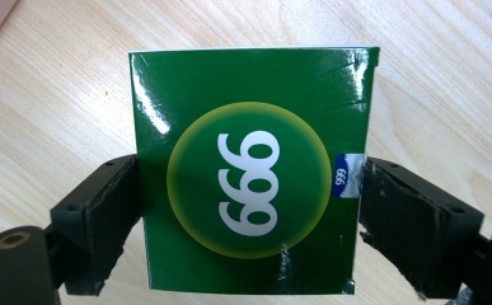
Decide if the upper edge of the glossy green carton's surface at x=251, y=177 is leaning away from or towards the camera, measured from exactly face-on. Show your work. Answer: Normal (right, down, forward): x=0.02, y=0.23, z=-0.97
Result: Towards
